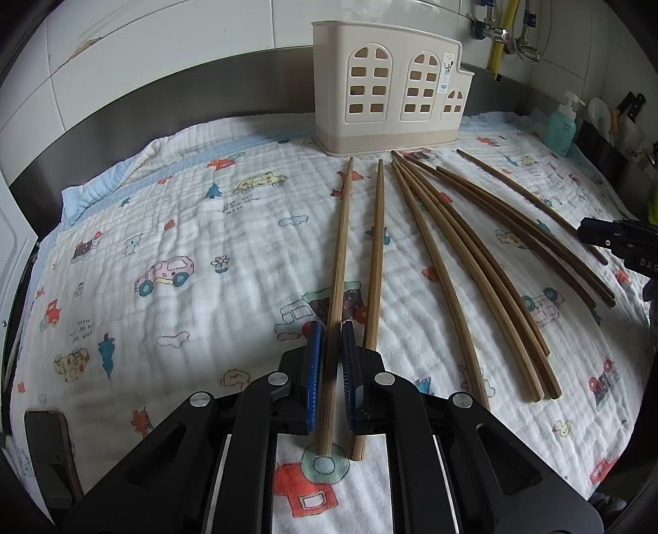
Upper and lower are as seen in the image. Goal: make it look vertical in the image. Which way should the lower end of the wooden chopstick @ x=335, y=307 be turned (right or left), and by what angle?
turn it right by 5°

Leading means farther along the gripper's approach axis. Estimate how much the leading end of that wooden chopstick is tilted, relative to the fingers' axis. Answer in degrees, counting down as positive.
-37

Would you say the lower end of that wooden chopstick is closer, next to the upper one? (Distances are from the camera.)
yes

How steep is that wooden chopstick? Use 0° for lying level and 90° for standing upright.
0°

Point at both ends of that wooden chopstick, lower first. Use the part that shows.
x=320, y=455 and x=349, y=157

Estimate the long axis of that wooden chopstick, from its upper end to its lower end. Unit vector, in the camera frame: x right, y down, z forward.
(-0.10, 0.79, -0.60)

